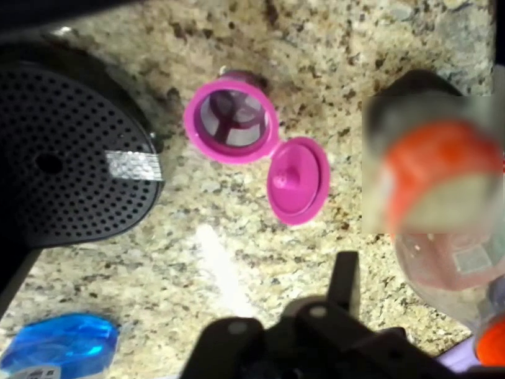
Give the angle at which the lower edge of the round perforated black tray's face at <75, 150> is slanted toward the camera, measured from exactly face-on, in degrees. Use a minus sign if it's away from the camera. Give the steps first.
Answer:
Normal (right, down, forward): x=-0.02, y=0.53, z=-0.85
Result: -30
